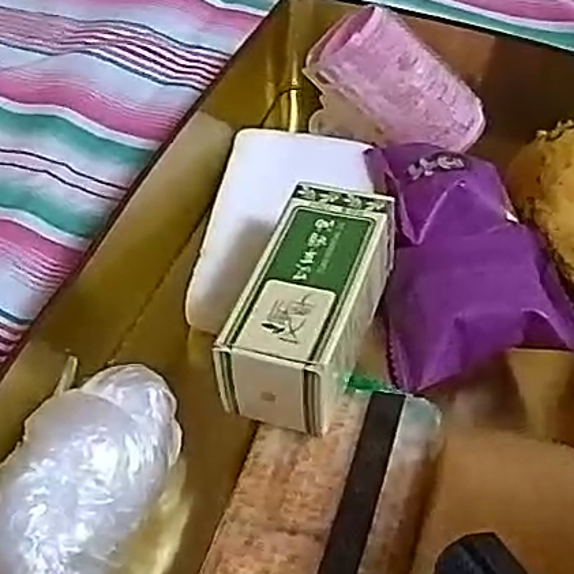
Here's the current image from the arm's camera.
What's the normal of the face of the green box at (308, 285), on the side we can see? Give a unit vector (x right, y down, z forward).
(-0.07, -0.70, -0.71)
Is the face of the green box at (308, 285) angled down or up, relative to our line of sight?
Up.
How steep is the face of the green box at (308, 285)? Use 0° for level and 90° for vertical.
9°.
